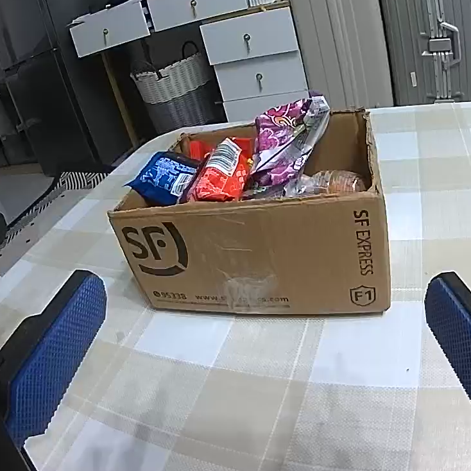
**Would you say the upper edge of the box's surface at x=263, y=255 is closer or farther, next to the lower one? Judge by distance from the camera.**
Closer.

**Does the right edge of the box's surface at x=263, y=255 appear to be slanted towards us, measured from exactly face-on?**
Yes.

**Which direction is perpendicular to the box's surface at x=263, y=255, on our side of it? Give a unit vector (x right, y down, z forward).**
[-0.28, 0.60, -0.75]

